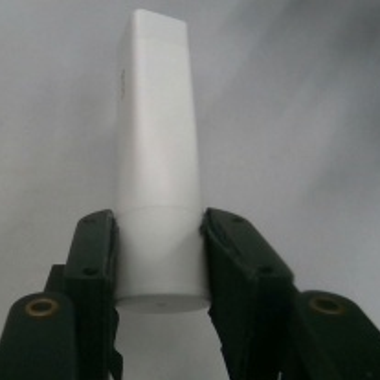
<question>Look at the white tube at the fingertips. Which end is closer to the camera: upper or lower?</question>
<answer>lower</answer>
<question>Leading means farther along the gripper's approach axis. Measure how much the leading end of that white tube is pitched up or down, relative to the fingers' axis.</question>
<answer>50 deg up</answer>
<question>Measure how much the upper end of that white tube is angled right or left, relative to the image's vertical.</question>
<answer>3 deg left</answer>
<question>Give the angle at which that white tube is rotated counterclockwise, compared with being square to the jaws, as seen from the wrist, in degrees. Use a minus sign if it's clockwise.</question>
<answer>0</answer>
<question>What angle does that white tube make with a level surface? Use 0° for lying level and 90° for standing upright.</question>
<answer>1 deg</answer>
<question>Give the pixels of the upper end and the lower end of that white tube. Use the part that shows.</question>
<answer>(151, 9) and (165, 311)</answer>
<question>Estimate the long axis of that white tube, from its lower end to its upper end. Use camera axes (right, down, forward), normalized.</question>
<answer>x=-0.07, y=-0.89, z=0.44</answer>
